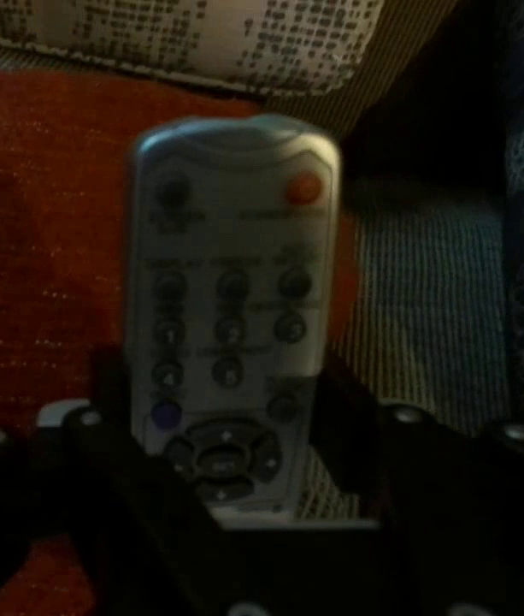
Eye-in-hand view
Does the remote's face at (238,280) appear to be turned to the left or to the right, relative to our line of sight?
to the right

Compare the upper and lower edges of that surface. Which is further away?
the lower edge

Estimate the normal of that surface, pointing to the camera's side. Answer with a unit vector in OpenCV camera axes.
x=0.31, y=0.34, z=-0.89

